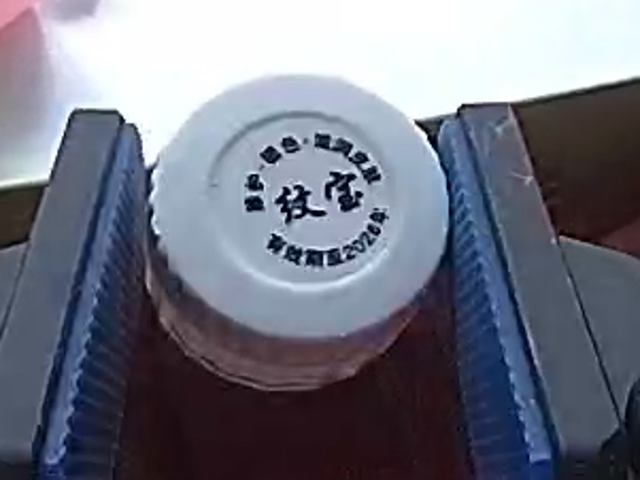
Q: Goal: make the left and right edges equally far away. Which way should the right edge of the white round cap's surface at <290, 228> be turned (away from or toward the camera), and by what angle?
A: turn it 4° toward the camera
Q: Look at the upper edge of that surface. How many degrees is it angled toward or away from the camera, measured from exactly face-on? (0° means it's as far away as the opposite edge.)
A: 13° away
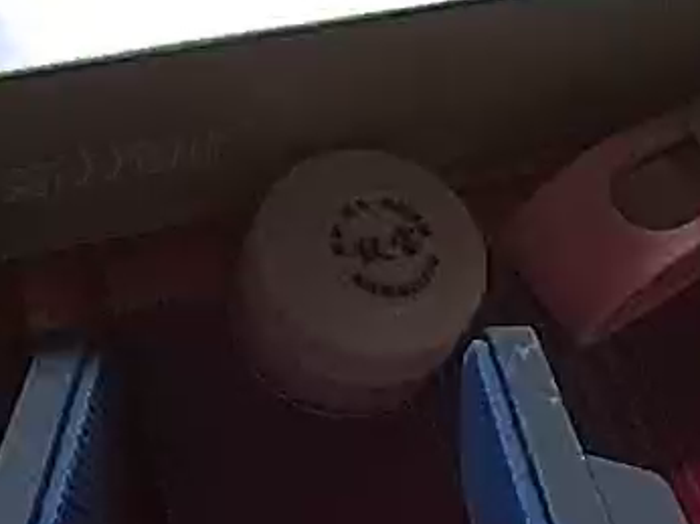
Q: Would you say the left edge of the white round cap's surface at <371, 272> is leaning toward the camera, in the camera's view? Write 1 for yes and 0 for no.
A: 1
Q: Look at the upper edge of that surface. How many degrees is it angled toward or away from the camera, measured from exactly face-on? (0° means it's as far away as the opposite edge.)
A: 28° away
